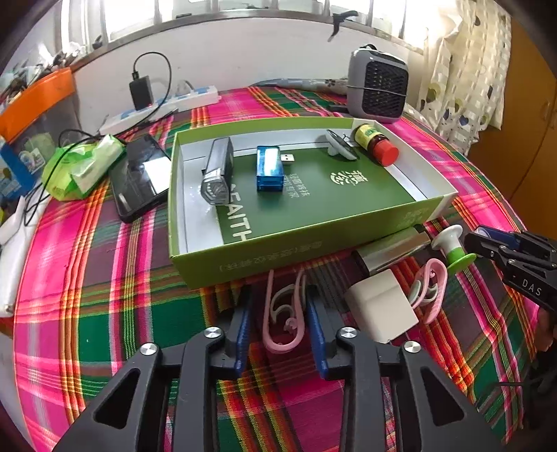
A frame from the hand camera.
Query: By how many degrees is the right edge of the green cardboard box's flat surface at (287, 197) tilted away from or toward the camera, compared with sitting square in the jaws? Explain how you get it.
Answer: Normal (right, down, forward): x=0.07, y=-0.64, z=-0.77
Line between the fingertips: x=1.00, y=0.01, z=0.02
Result: away by 3 degrees
